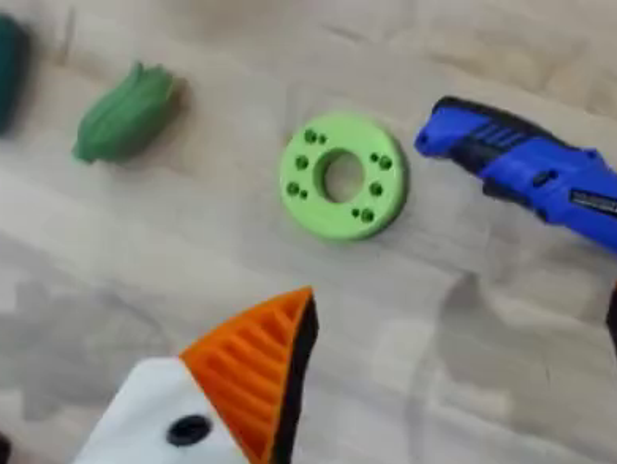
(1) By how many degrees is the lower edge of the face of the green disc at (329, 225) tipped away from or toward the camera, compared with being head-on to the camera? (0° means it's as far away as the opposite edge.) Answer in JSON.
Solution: {"direction": "toward", "degrees": 4}
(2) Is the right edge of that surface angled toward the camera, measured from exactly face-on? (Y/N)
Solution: Y
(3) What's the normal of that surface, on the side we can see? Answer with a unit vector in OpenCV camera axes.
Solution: (-0.37, -0.05, -0.93)
